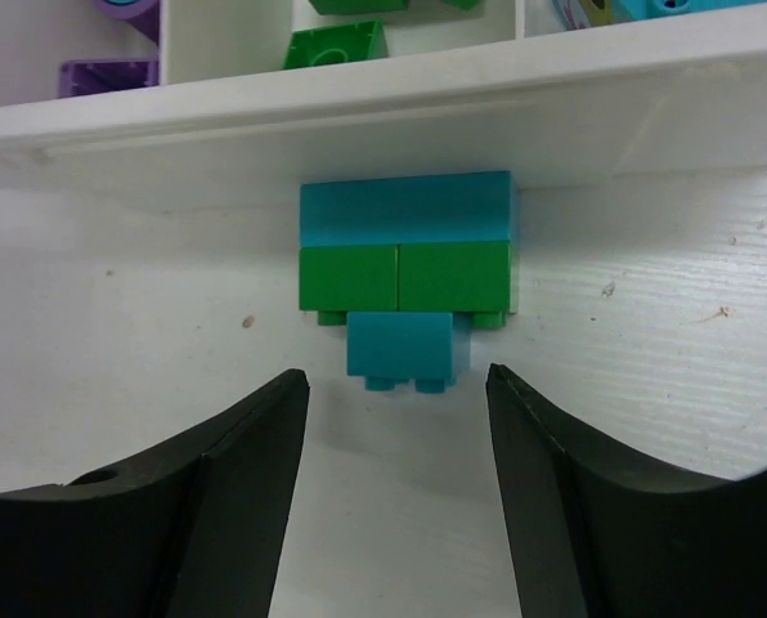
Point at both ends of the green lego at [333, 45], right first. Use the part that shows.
[385, 38] and [280, 52]

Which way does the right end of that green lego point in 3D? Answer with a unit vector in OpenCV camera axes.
[0.94, 0.03, -0.34]

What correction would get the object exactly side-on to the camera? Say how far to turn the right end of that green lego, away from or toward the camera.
turn it away from the camera by 24 degrees

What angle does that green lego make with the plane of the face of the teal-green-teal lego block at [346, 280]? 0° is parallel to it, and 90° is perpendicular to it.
1 degree

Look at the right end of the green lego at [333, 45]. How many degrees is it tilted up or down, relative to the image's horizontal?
up by 7 degrees

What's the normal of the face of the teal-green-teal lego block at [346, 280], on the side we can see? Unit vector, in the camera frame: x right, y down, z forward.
[-0.32, 0.00, -0.95]

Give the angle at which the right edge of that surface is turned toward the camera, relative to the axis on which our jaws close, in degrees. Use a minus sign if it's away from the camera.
15

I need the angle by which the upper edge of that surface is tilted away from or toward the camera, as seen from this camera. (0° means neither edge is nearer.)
away from the camera by 4 degrees

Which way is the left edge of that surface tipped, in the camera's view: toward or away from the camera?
away from the camera

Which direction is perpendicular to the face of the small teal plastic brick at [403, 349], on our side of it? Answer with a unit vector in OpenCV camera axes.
[-0.32, 0.02, -0.95]

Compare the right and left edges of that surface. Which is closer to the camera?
the right edge

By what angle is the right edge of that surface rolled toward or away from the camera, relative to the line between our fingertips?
toward the camera by 15 degrees

